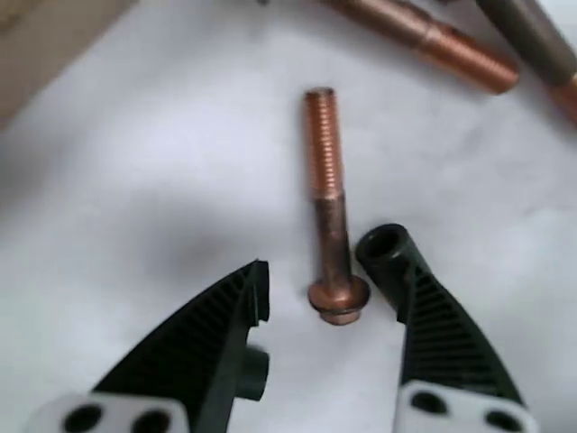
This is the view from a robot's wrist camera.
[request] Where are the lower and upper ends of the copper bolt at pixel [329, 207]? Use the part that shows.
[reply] [341, 325] and [317, 88]
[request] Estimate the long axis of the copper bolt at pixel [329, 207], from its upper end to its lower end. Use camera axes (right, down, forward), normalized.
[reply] [0.13, 0.91, 0.38]
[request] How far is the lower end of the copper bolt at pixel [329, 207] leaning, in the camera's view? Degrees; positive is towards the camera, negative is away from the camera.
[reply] -24
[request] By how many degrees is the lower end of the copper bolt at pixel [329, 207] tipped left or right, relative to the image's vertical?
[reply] 6 deg right
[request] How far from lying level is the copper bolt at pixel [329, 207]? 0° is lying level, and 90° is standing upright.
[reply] 5 deg
